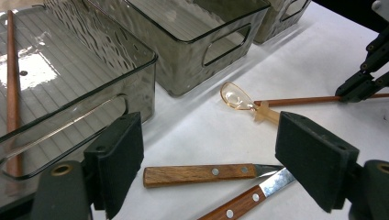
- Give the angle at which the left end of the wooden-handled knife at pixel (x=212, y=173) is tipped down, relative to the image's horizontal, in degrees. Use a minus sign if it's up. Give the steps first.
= Ends: left (x=143, y=177); right (x=283, y=168)
Result: 4
